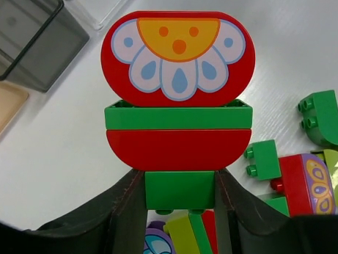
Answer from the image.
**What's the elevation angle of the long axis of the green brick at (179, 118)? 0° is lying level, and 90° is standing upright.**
5 deg

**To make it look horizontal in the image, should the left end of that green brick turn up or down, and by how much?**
turn it up by 1 deg

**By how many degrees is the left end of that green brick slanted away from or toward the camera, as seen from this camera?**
0 deg

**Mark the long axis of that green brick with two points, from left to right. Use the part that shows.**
(105, 118) and (251, 117)

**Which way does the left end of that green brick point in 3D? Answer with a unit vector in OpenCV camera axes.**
[-1.00, 0.01, 0.04]

